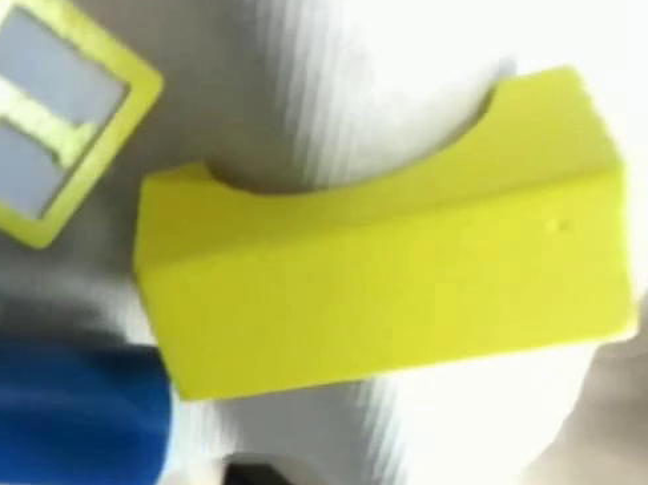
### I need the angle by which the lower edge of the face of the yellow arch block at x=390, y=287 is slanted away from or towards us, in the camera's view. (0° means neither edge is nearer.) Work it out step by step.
Normal (right, down, forward): [0.05, 0.52, -0.85]
Result: 34 degrees away

